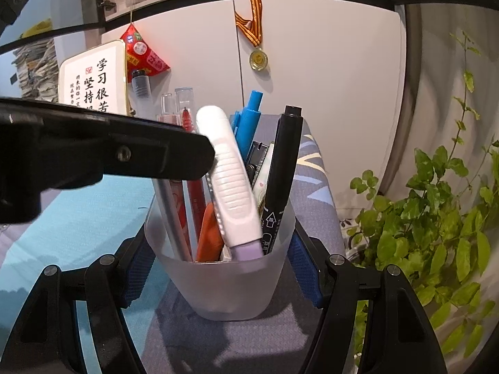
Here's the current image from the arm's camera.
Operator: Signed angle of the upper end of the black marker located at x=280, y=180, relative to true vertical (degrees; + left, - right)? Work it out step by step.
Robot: Ends: upper x=292, y=106; lower x=262, y=253
Axis, lower to upper (right, down, forward): (0.15, -0.92, -0.37)
Up: (-0.04, -0.78, -0.62)
Result: -9
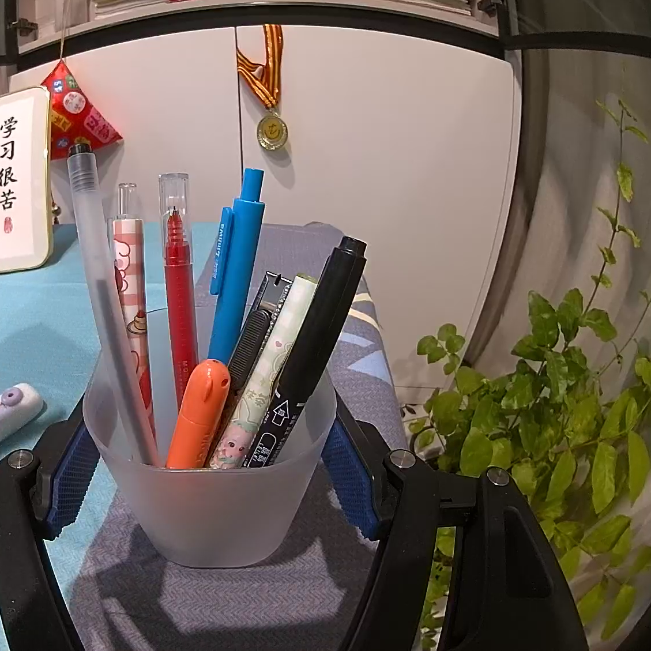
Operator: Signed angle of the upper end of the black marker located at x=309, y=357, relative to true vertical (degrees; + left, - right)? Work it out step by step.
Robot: Ends: upper x=356, y=239; lower x=253, y=470
Axis, lower to upper (right, down, forward): (0.38, -0.90, -0.23)
Up: (0.12, -0.81, -0.57)
Result: -16
